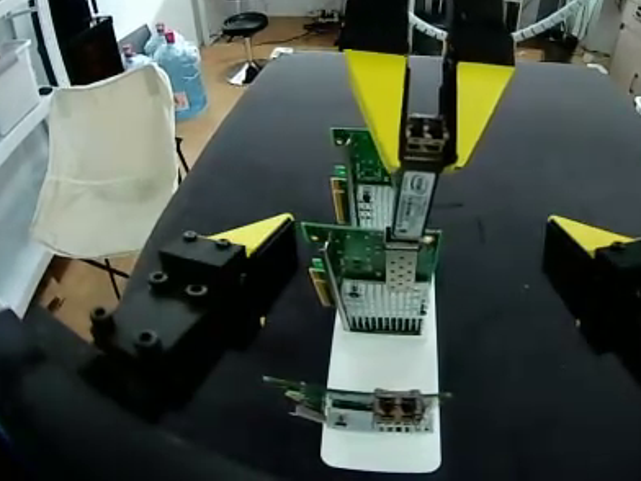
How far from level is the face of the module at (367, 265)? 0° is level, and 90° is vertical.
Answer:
83 degrees
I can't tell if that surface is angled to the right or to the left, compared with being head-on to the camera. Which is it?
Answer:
left
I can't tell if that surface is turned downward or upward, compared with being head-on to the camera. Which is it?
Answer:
down
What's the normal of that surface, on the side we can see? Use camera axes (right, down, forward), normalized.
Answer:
[-0.22, 0.74, -0.63]
